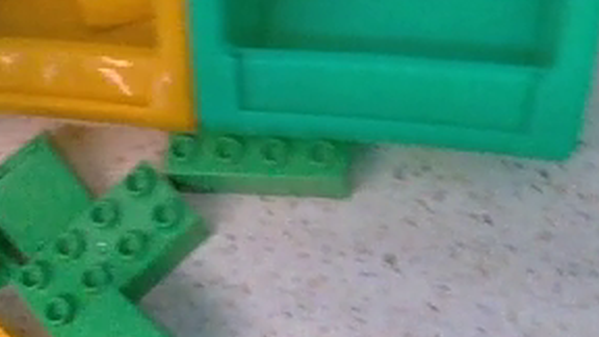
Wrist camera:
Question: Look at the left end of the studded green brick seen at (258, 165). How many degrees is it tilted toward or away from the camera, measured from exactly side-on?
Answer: 13° away from the camera.

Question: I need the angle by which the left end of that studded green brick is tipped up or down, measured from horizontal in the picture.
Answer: 3° up.

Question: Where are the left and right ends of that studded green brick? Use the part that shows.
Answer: (165, 159) and (351, 170)

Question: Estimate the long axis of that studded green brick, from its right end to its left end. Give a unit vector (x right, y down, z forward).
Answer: x=-0.98, y=-0.06, z=0.18

